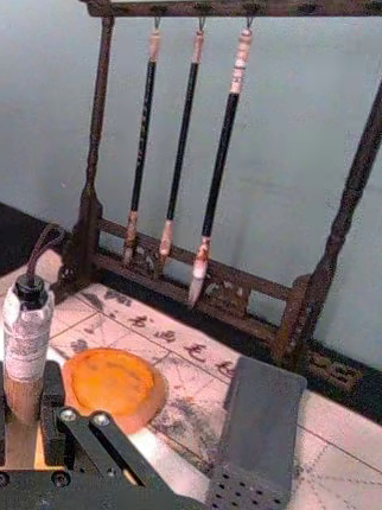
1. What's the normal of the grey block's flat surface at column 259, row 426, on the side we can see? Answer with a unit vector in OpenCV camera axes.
x=0.13, y=-0.88, z=-0.46
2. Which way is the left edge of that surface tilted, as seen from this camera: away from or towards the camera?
towards
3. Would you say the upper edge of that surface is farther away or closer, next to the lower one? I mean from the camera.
farther away
